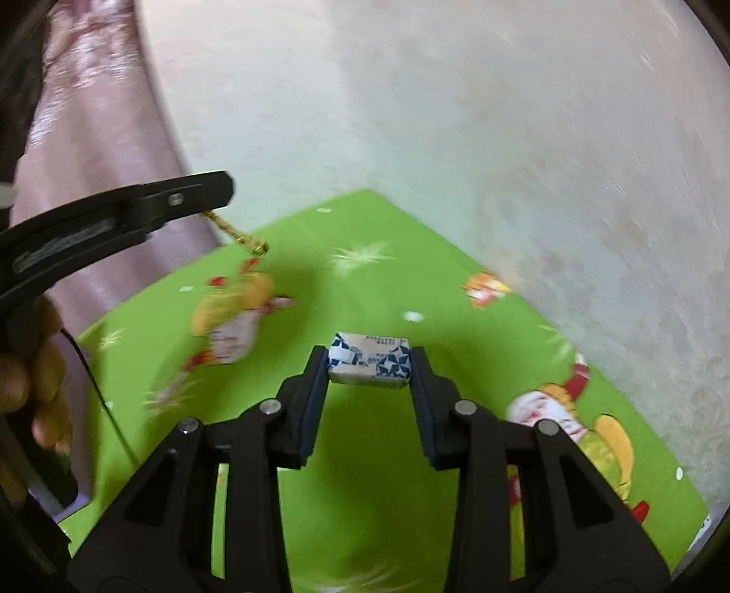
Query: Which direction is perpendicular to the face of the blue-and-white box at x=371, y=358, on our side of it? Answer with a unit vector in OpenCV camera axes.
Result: x=0.03, y=-0.66, z=-0.75
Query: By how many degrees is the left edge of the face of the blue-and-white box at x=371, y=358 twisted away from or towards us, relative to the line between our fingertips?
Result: 2 deg towards us
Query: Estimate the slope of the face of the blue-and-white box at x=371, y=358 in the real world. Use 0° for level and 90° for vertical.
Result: 12 deg
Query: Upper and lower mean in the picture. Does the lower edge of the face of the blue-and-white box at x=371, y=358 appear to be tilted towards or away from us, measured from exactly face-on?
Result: towards us
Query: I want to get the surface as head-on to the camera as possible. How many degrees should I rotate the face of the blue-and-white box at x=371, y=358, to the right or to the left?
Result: turn it 3 deg to the left
